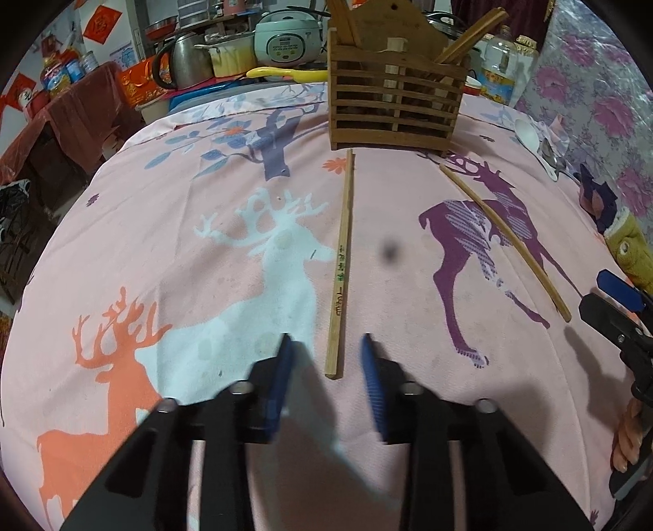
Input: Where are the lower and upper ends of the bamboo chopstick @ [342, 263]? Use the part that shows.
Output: [330, 378] and [351, 148]
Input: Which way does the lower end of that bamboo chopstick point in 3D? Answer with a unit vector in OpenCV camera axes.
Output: [-0.11, 0.80, -0.59]
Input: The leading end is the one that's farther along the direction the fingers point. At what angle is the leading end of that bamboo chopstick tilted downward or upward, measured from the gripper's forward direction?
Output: 41 degrees upward.
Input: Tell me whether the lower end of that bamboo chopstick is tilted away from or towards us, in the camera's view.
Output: Towards us.
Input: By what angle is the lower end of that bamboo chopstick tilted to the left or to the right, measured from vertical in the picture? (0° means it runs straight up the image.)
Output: 5 degrees to the left.
